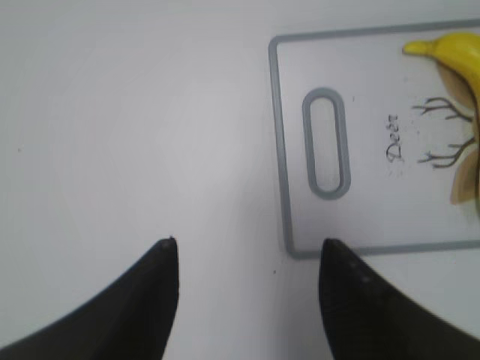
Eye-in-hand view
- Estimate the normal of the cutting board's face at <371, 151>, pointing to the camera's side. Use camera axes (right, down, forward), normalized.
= (-0.03, 0.04, -1.00)
